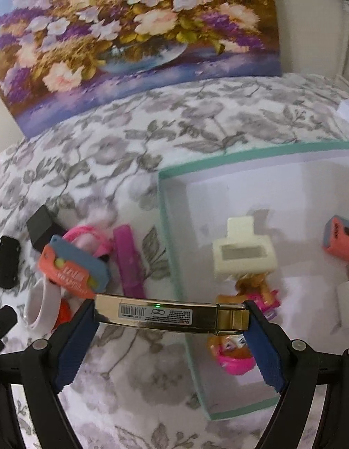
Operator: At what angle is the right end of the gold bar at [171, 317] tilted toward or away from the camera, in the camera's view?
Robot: 6° toward.
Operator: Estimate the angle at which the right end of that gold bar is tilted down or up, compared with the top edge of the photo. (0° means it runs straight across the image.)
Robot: 6° down.
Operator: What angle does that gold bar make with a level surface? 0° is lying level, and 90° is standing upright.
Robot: 5°.
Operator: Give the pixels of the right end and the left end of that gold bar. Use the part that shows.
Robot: [249, 321] and [93, 305]
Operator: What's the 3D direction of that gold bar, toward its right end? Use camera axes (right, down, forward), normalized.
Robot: (0.99, 0.05, -0.11)
